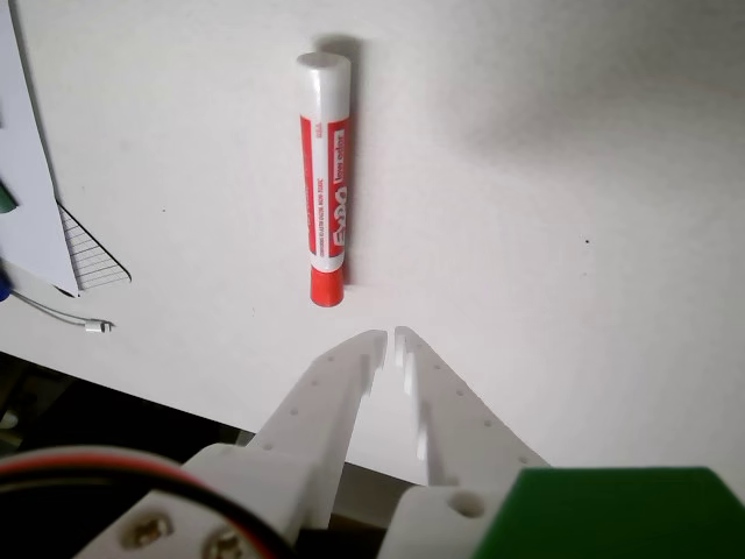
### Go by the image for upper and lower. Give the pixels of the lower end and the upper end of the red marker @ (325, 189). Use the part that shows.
(327, 306) and (323, 52)

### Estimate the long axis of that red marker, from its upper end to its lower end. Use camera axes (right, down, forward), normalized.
(-0.07, 0.70, 0.71)

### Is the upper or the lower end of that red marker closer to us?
The upper end

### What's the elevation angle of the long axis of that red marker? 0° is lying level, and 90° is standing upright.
1 deg

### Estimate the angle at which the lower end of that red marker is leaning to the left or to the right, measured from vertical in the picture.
1 deg to the right

